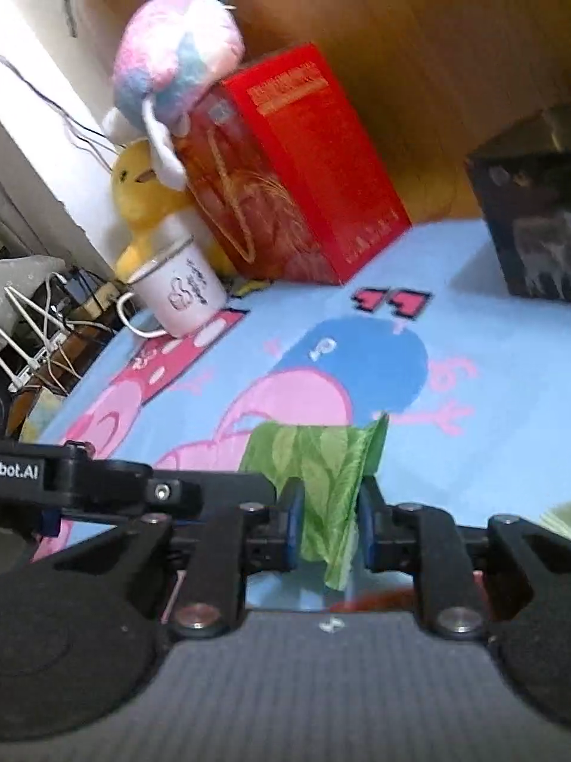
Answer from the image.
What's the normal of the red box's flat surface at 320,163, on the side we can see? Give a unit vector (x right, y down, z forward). [0.46, 0.23, -0.86]
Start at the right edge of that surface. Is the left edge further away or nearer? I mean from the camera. Nearer
